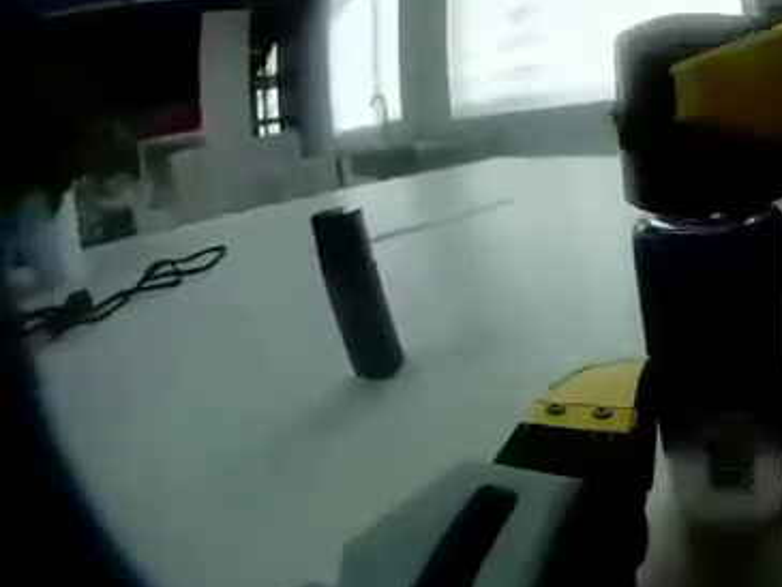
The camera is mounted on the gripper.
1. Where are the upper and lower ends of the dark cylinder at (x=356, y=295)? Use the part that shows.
(x=335, y=209) and (x=384, y=378)
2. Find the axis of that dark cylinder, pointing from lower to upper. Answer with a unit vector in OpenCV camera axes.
(-0.24, -0.92, -0.30)
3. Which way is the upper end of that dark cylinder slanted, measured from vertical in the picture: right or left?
Left
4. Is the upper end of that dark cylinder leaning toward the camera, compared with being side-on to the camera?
Yes
